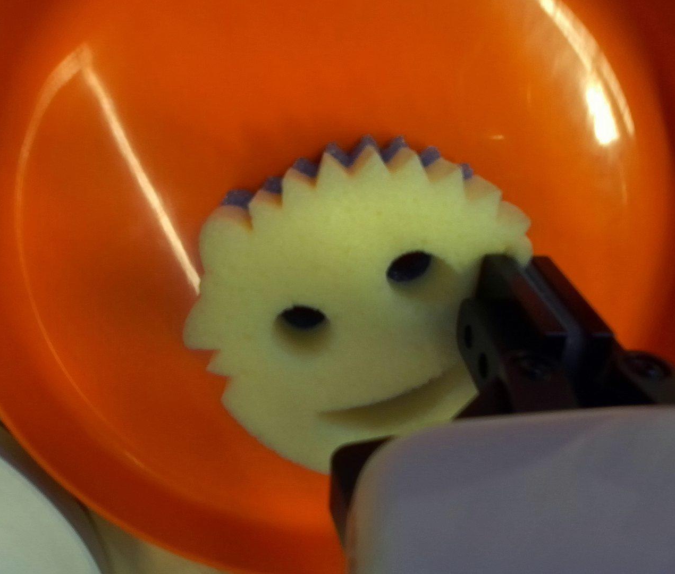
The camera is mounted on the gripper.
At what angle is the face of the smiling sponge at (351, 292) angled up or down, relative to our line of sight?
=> Down by 27°.
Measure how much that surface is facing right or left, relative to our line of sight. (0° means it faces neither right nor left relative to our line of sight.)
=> Right by 4°.
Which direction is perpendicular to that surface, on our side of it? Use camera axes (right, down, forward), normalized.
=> [0.04, 0.45, -0.89]
